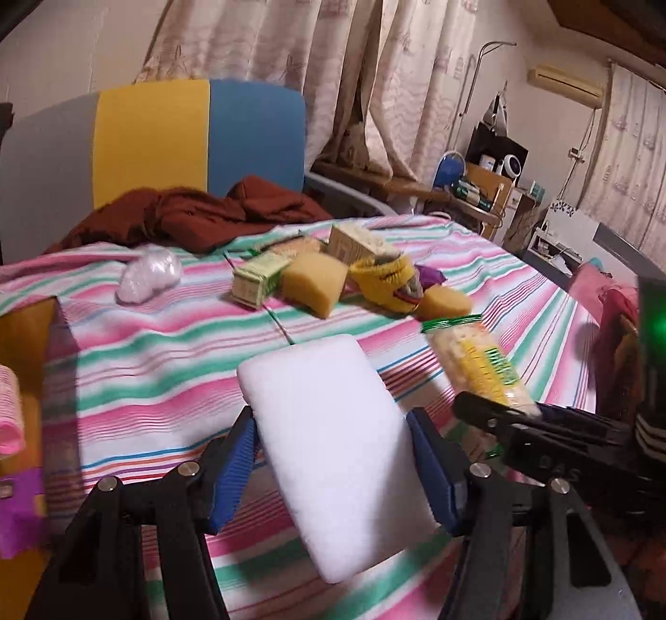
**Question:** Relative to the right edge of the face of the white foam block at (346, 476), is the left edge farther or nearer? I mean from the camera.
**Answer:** nearer

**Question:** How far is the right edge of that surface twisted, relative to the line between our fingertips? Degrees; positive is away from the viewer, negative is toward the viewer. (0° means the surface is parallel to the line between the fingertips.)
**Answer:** 9

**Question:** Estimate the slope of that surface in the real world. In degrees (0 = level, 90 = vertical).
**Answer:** 17°

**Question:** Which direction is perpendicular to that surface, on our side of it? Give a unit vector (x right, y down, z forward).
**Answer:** (0.16, -0.61, -0.77)

